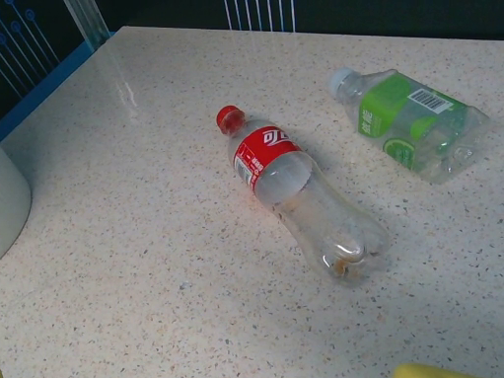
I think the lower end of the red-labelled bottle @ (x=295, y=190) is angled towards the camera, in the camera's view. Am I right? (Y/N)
Y
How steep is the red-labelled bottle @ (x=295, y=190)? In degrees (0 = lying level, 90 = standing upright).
8°
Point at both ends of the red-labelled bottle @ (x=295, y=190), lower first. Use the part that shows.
(x=368, y=276) and (x=224, y=107)
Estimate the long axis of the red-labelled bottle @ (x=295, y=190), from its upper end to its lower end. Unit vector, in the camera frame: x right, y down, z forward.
[0.51, 0.67, -0.54]
